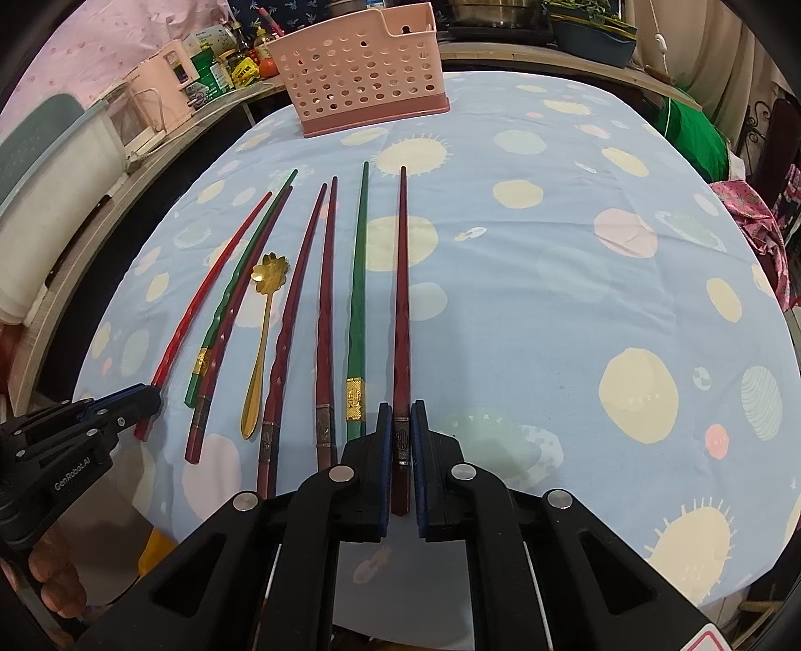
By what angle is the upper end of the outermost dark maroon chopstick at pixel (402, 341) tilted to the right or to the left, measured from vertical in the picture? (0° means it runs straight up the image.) 0 degrees
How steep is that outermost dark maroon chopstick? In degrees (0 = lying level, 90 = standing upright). 1 degree
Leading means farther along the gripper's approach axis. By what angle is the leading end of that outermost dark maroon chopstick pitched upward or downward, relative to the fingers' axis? 44 degrees upward
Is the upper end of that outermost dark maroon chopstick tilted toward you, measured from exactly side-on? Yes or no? no
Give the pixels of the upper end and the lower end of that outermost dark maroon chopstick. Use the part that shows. (403, 166) and (400, 516)
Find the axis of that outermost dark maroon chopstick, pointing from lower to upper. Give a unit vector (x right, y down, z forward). [0.01, -0.84, 0.55]
